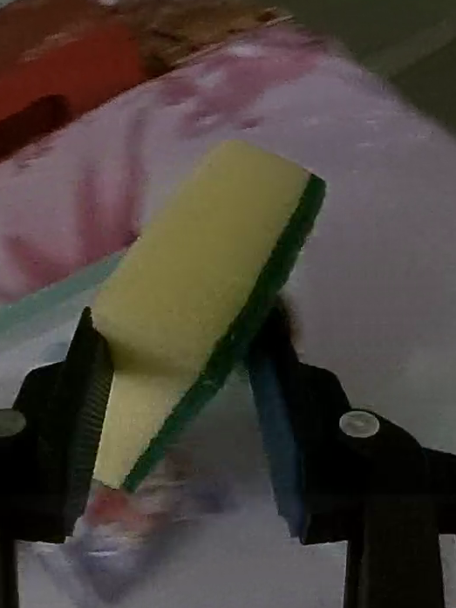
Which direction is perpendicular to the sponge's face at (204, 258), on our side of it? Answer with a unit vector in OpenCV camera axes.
x=-0.03, y=-0.35, z=-0.94
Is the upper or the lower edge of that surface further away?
Upper.
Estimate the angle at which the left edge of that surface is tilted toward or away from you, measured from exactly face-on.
Away by 4°.
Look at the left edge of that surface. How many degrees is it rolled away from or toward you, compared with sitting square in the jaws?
Away by 7°.
